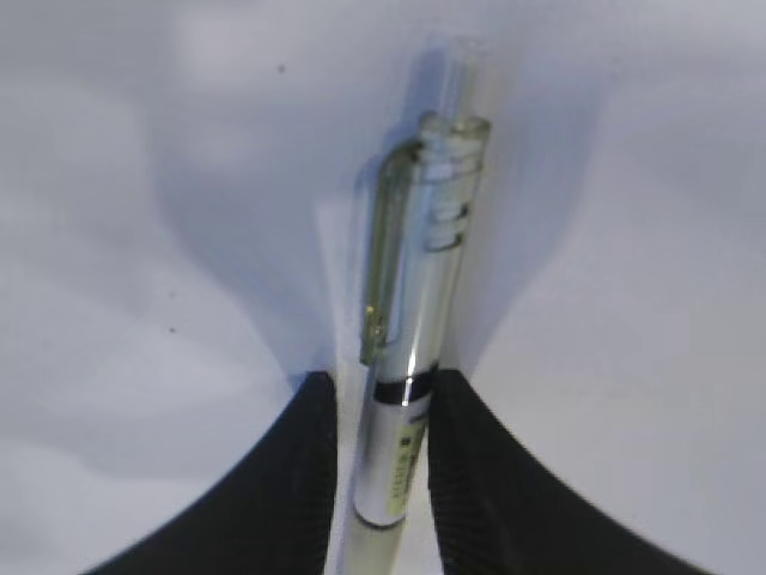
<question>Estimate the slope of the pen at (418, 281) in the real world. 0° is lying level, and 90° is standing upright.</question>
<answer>5 degrees</answer>
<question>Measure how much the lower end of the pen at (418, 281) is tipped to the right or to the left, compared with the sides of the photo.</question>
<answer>left by 10 degrees</answer>
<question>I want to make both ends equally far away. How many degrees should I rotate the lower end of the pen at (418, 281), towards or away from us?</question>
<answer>turn it towards us by 29 degrees</answer>
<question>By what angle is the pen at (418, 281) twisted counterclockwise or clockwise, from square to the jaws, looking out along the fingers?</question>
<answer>CW by 8 degrees</answer>
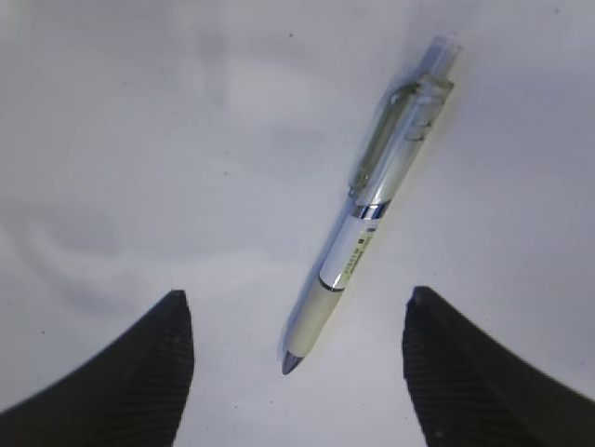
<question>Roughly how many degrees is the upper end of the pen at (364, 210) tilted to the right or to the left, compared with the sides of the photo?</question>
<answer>right by 26 degrees</answer>
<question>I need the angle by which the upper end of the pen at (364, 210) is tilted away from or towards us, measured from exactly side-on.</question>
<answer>towards by 28 degrees</answer>
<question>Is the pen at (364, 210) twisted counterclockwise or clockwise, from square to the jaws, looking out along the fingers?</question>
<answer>CW</answer>
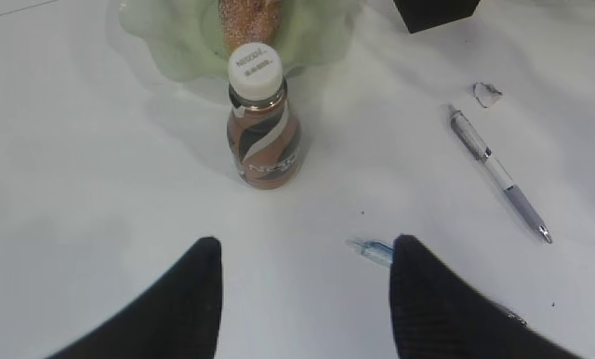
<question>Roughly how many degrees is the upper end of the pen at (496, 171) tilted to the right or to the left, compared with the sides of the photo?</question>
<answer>left by 37 degrees</answer>
